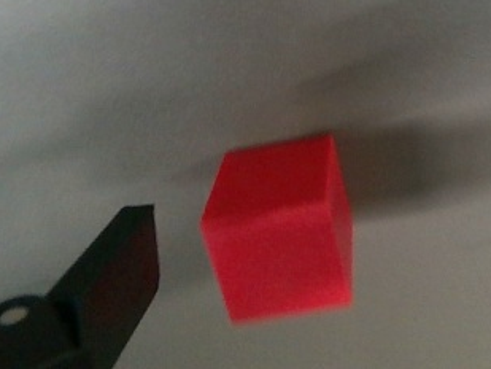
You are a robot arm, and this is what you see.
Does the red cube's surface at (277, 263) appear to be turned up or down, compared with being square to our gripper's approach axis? down
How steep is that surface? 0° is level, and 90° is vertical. 2 degrees
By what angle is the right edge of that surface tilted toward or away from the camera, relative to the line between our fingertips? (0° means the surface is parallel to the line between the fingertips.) away by 1 degree
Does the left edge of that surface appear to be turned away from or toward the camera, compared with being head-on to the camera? away
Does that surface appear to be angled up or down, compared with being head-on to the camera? down
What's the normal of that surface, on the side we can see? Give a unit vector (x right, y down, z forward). x=-0.16, y=0.55, z=-0.82
